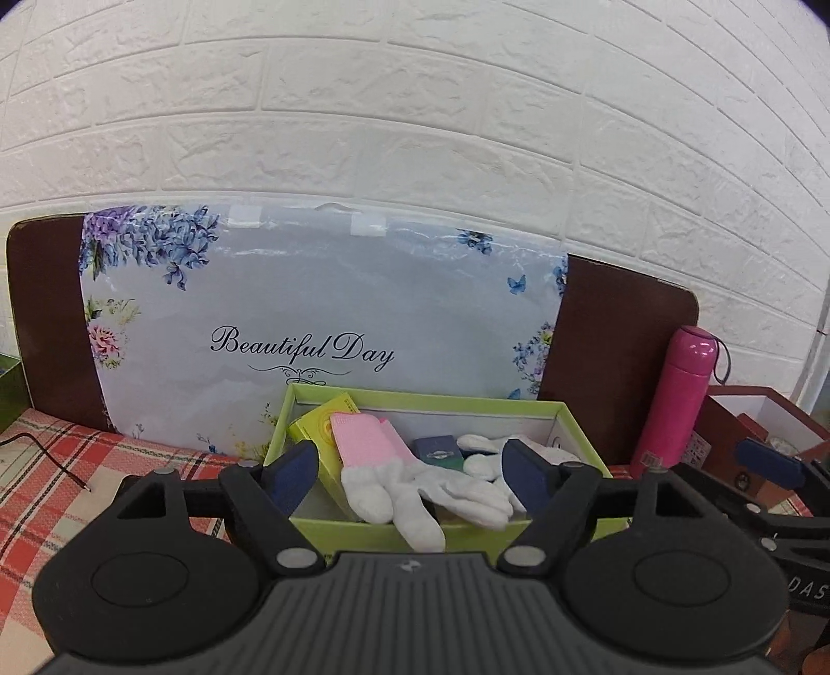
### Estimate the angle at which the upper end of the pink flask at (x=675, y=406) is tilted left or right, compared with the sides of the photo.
Right by 20 deg.

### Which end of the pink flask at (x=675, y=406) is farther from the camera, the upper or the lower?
Lower.

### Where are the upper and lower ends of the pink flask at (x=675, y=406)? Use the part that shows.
(x=699, y=327) and (x=644, y=481)

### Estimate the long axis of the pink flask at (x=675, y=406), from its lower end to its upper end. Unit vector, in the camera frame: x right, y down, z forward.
x=0.11, y=-0.95, z=-0.30

